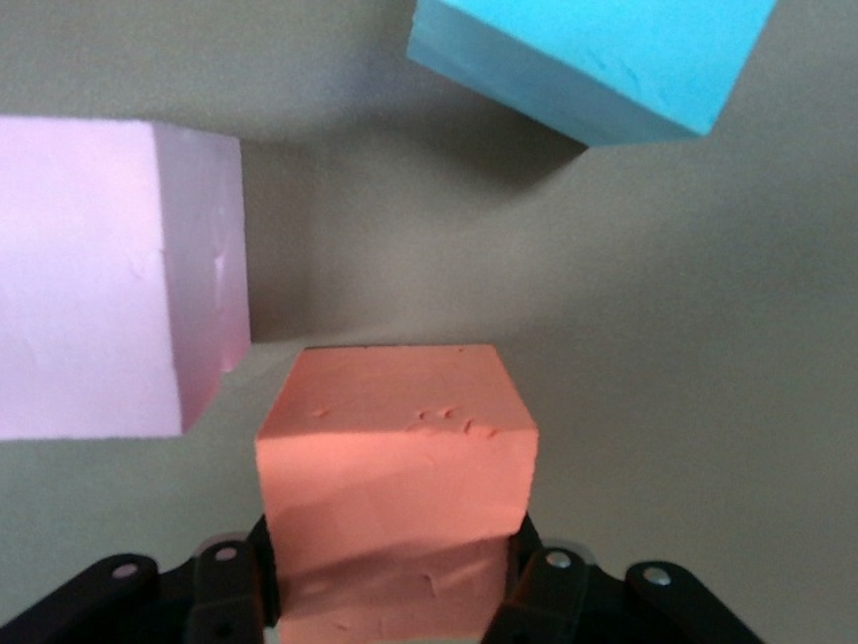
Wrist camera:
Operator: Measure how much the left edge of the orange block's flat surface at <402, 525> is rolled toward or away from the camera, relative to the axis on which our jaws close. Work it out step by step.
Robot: Normal (right, down, forward): x=0.09, y=0.32, z=-0.94
Line between the fingertips: x=1.00, y=-0.02, z=-0.01
Result: 5 deg toward
